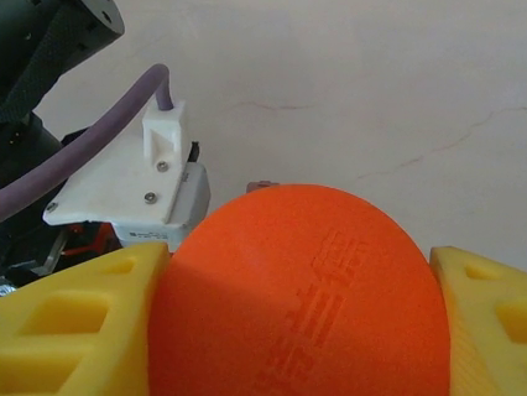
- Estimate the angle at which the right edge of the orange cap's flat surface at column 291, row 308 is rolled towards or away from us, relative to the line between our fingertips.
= away by 2°
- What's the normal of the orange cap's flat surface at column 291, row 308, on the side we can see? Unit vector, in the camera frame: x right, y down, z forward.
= x=-0.02, y=-0.34, z=-0.94
